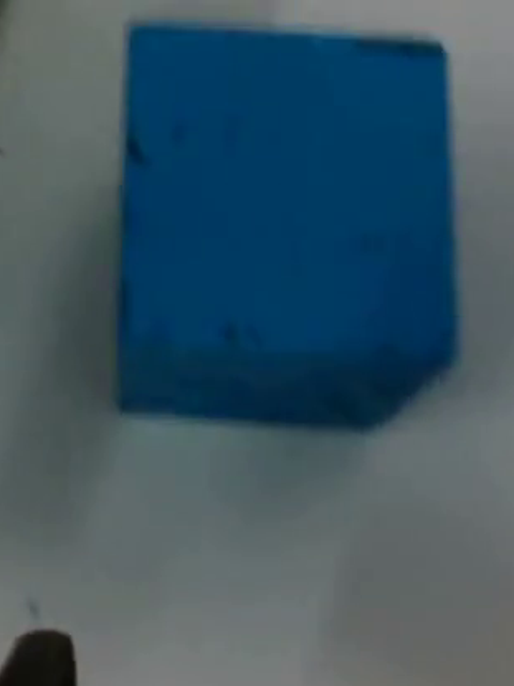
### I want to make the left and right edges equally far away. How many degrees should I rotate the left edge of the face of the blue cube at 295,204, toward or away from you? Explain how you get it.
Normal (right, down, forward): x=0.13, y=-0.29, z=-0.95
Result: turn it away from me by 10°

